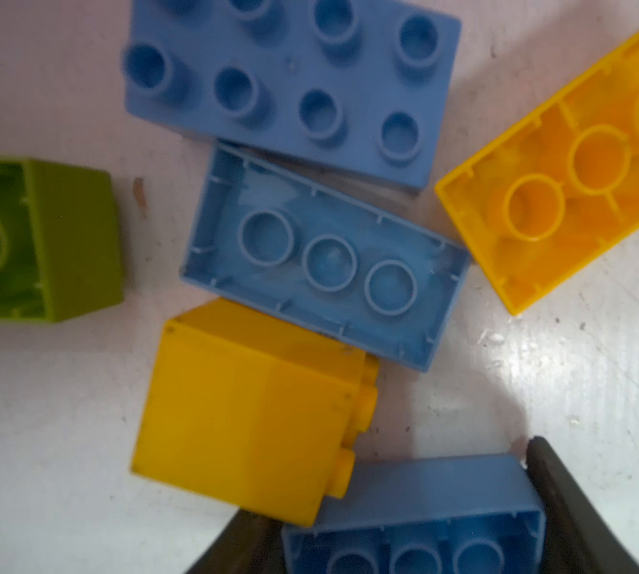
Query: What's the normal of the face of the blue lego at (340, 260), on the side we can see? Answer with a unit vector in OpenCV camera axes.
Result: (-0.19, 0.10, -0.98)
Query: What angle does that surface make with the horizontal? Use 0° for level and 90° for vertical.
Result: 5°.
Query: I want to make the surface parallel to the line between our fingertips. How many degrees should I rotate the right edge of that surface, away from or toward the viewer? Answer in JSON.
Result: {"turn": "toward", "degrees": 2}
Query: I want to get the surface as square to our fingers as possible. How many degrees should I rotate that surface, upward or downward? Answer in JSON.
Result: {"turn": "down", "degrees": 22}
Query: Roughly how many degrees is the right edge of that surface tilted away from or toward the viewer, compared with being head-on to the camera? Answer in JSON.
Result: {"direction": "toward", "degrees": 7}
